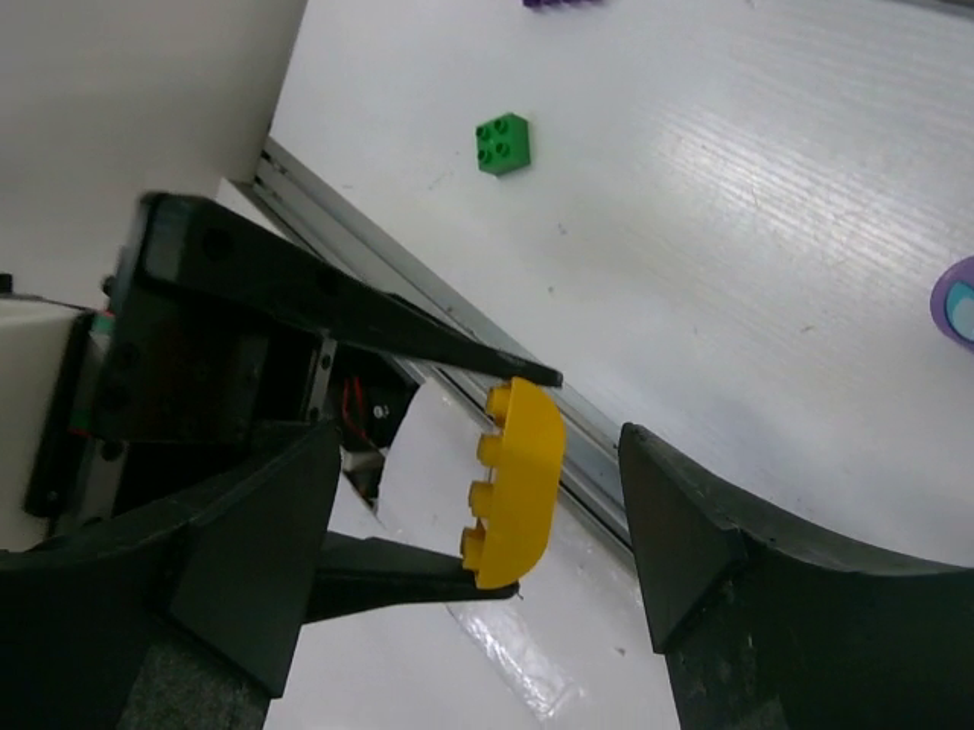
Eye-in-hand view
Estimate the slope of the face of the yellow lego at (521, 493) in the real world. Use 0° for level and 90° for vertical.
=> 42°.
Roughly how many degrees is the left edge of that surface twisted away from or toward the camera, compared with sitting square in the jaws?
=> Toward the camera by 2°.
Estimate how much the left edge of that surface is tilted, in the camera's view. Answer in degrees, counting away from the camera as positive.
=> -3
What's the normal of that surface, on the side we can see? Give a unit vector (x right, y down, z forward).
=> x=0.00, y=-0.07, z=-1.00
